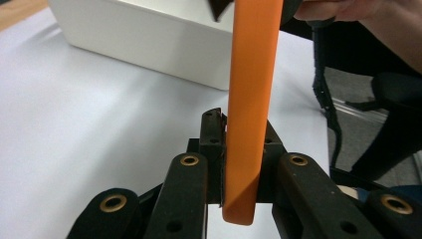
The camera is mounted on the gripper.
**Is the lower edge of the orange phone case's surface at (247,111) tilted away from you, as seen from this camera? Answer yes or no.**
Yes.

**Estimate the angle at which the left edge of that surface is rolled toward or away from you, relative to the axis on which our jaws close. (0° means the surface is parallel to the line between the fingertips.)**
8° away from me.

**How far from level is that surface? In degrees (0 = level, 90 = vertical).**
59°.

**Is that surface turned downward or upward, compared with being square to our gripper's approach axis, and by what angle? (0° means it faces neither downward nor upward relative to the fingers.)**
2° downward.

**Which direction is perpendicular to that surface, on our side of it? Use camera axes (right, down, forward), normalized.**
x=-0.13, y=0.33, z=-0.94

